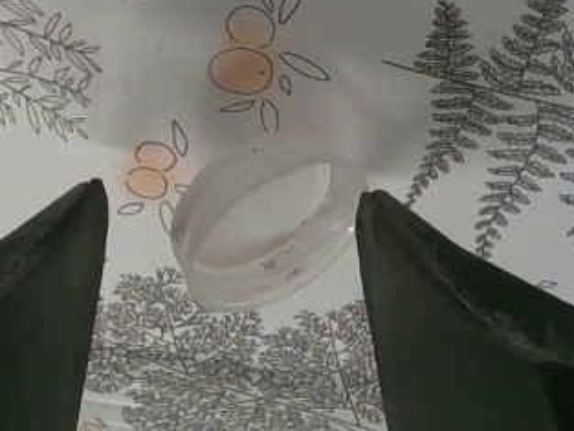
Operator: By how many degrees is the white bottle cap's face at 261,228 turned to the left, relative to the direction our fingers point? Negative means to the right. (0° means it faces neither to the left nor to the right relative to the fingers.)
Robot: 5
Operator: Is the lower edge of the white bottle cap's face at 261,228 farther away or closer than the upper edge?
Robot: farther away
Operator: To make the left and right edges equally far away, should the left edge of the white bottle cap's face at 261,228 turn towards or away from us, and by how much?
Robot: turn it 5° towards us
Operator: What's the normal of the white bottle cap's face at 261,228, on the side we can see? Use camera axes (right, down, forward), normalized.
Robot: [-0.03, 0.65, -0.76]
